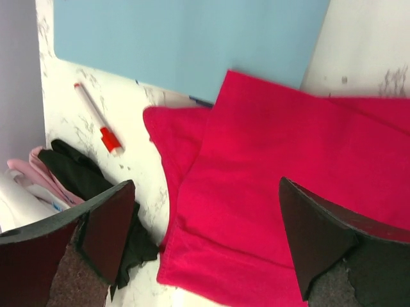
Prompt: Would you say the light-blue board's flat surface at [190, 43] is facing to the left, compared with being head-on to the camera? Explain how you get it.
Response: Normal (right, down, forward): [-0.49, 0.21, -0.85]
Result: Yes.

